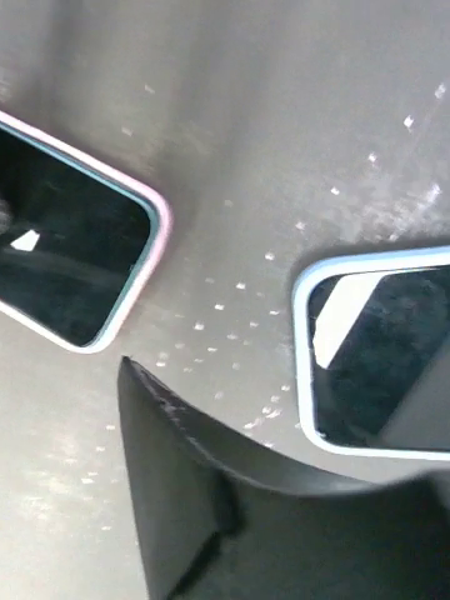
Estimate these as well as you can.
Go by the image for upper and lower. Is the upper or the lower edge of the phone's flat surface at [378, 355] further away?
The lower edge.
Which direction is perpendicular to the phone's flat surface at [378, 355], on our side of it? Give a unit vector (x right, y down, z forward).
[-0.06, 0.32, -0.94]
